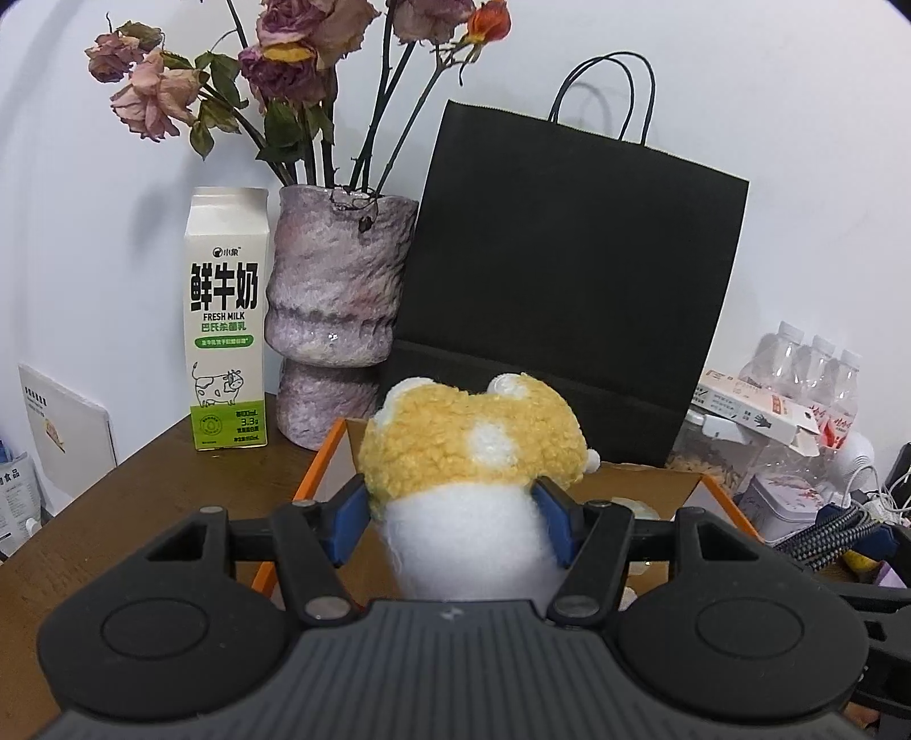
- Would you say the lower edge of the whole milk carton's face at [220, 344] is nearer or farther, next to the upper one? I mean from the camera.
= farther
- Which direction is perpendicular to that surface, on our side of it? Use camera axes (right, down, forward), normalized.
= [0.49, 0.38, -0.79]
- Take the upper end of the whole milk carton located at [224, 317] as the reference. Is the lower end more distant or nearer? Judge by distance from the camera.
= more distant
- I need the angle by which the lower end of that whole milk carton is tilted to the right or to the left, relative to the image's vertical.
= 1° right
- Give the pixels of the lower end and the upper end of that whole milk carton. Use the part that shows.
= [232, 448] and [230, 187]
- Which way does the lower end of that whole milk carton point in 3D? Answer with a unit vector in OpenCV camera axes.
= [-0.14, 0.93, 0.33]
